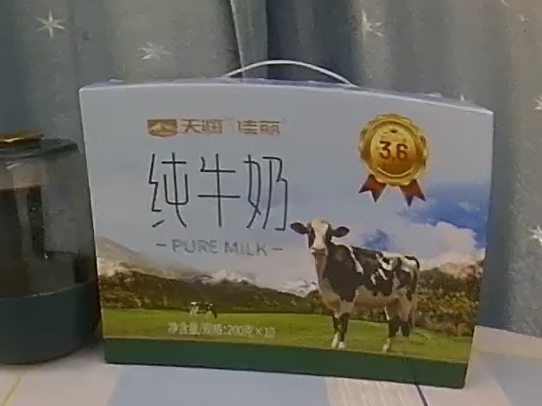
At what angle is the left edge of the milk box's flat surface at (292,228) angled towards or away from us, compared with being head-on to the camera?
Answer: towards us by 4 degrees
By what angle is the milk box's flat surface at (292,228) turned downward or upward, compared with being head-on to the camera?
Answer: downward by 12 degrees
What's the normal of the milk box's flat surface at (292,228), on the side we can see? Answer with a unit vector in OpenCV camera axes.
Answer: (0.05, 0.18, -0.98)
